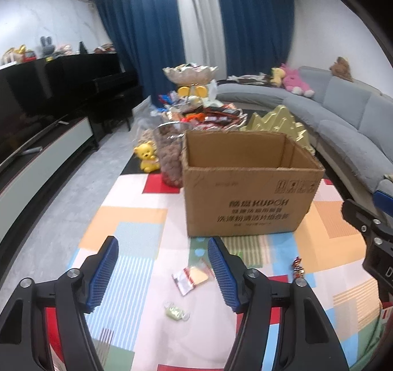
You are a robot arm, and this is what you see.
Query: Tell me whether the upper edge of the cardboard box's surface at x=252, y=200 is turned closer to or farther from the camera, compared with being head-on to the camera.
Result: Closer.
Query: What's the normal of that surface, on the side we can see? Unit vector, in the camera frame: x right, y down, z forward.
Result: (0.02, 0.62, -0.78)
